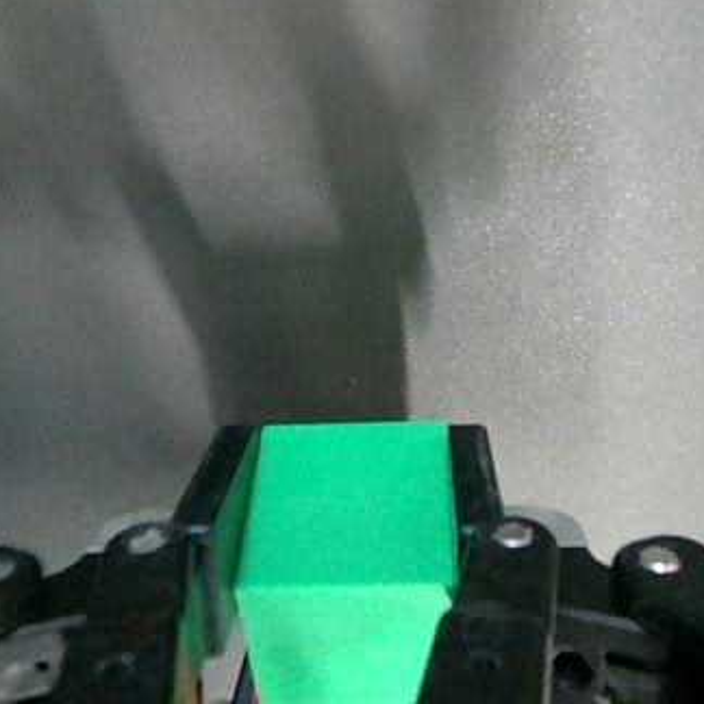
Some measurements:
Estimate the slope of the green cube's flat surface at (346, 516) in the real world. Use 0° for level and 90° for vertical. 88°
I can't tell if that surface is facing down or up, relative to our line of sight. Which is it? up
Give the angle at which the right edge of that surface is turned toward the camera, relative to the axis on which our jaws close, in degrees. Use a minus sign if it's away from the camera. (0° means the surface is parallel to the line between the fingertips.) 0
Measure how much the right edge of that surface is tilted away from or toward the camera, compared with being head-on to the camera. 4° toward the camera
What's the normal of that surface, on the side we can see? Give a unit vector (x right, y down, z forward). [-0.05, -0.74, -0.67]
